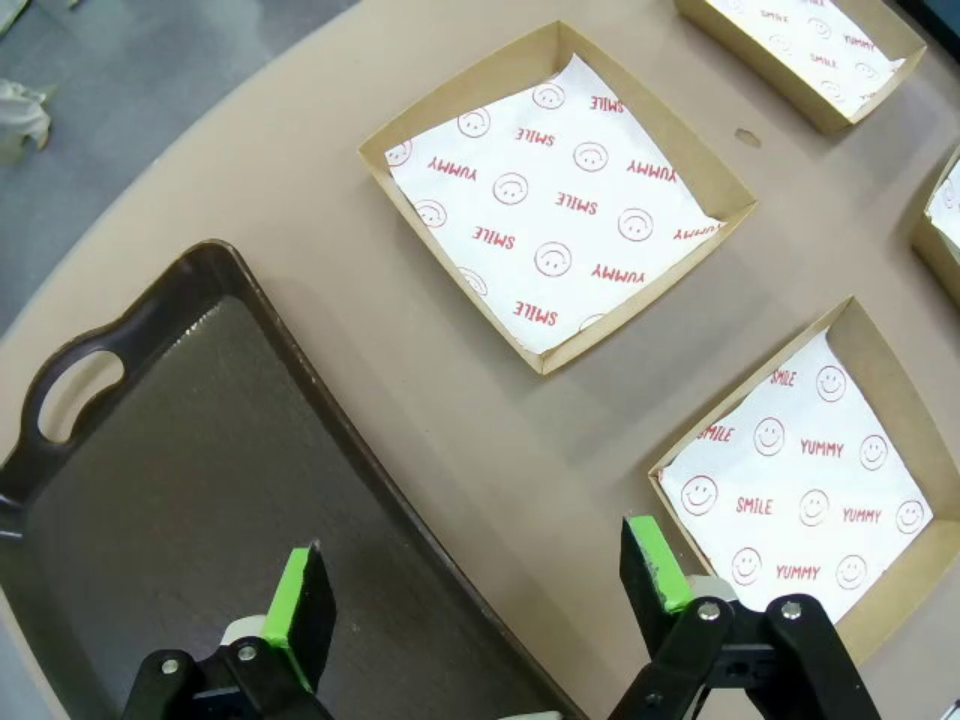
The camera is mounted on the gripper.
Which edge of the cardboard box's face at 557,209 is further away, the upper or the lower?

upper

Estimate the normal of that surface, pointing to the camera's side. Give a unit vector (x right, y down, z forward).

(-0.10, -0.15, -0.98)

